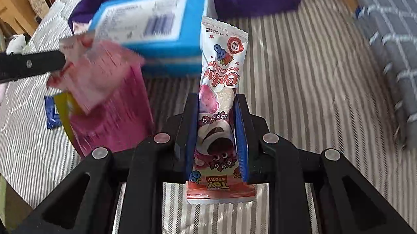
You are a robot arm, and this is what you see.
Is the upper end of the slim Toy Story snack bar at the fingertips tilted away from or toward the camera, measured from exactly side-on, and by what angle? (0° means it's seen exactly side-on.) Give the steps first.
Ends: upper 225,17; lower 210,205
Axis, lower to upper (right, down, forward): x=0.08, y=-1.00, z=0.01
Result: 3° away from the camera
